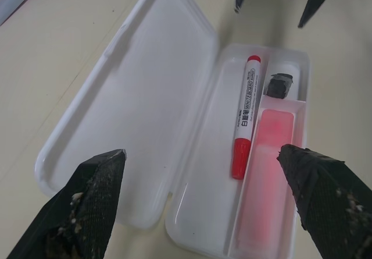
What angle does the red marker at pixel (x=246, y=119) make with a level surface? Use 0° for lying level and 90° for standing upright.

2°.

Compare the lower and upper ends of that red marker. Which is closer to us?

Lower.

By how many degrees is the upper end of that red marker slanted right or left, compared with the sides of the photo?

8° right.

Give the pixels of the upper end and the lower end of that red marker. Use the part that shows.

(x=254, y=55) and (x=237, y=179)

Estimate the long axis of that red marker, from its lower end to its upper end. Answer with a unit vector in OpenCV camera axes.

[0.22, -0.88, 0.43]

